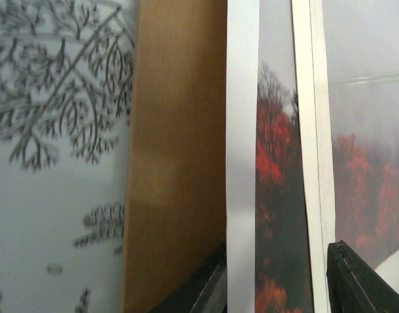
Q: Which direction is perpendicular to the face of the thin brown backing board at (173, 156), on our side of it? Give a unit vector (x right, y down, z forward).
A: (0.49, 0.01, -0.87)
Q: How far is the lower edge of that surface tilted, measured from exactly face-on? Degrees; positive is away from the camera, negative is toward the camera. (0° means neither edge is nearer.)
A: 0
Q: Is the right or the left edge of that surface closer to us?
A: Left
